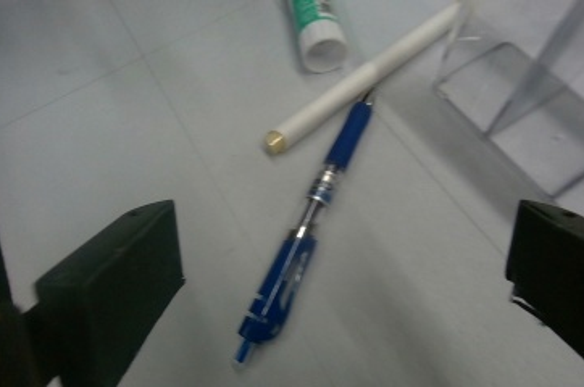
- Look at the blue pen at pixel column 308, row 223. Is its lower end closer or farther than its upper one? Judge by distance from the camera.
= Closer.
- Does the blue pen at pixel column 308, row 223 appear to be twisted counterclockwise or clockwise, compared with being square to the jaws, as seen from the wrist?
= Clockwise.
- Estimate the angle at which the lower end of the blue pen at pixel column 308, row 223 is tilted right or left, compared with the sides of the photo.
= Left by 24°.
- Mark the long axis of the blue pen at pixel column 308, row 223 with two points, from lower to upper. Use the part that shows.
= column 244, row 365 and column 368, row 89
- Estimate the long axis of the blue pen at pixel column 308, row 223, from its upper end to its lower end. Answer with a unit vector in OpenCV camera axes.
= [-0.41, 0.85, -0.32]
